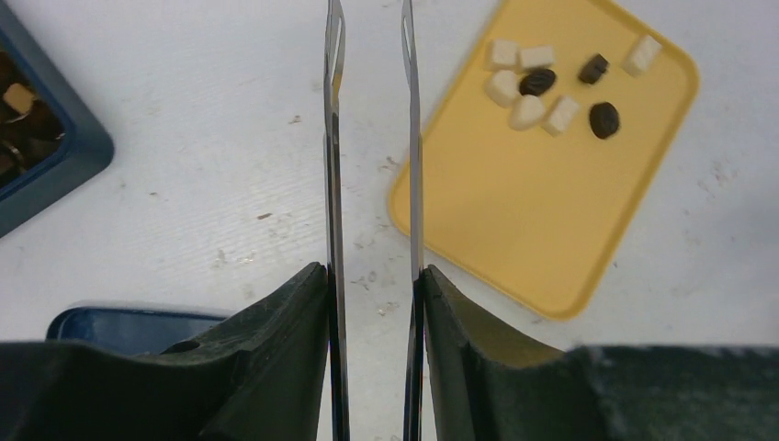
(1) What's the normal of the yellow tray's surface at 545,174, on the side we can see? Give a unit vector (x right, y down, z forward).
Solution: [0.13, -0.03, -0.99]
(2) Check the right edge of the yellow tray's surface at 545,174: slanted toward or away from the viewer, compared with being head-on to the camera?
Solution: Away
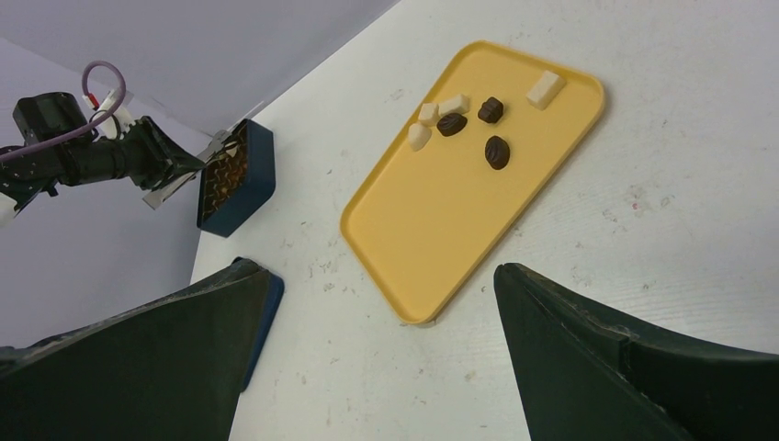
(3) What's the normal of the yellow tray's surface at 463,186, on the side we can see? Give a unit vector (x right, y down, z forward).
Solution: [-0.66, -0.33, -0.68]
